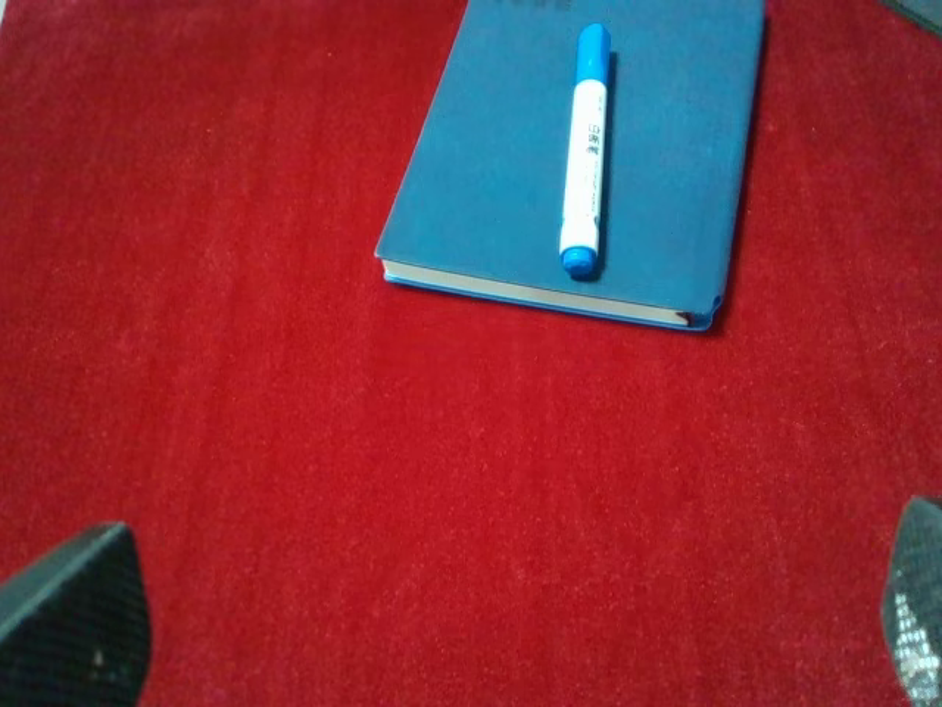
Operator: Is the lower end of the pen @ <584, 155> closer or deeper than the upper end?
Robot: Closer.
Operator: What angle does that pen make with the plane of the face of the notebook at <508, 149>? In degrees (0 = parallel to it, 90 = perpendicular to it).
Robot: 0°.
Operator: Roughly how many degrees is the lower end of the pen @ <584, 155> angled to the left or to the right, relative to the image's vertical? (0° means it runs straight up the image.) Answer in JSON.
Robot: {"direction": "left", "degrees": 4}
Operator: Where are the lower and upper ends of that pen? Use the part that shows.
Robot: <575, 277> and <594, 24>
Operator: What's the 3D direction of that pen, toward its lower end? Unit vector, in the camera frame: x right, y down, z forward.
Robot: [-0.12, 0.86, -0.49]
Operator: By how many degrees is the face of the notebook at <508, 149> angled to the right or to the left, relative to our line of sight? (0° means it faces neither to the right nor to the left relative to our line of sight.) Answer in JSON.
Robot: {"direction": "left", "degrees": 3}
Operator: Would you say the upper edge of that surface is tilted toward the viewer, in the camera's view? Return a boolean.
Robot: False
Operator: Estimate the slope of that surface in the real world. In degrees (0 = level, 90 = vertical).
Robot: 2°.
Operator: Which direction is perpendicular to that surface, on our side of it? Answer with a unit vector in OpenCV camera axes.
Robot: [-0.07, -0.49, -0.87]
